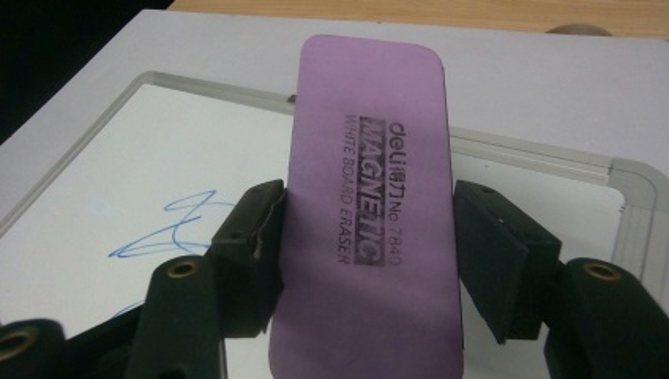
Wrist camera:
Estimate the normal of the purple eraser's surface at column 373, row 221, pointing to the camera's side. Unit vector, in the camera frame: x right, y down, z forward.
(0.00, -0.30, -0.96)
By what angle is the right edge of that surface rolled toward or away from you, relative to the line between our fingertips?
Toward by 1°.
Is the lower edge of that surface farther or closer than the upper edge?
Closer.
